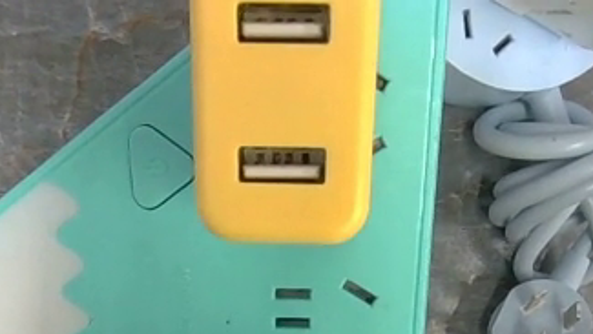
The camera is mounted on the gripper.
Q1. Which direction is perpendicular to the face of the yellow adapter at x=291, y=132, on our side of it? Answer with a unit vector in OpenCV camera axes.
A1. x=-0.04, y=-0.01, z=-1.00

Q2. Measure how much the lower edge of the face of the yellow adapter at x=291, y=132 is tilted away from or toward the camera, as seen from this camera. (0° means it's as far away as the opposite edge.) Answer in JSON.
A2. {"direction": "toward", "degrees": 3}

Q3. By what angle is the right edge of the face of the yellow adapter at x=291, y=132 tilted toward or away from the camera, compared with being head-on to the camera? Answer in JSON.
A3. {"direction": "toward", "degrees": 3}

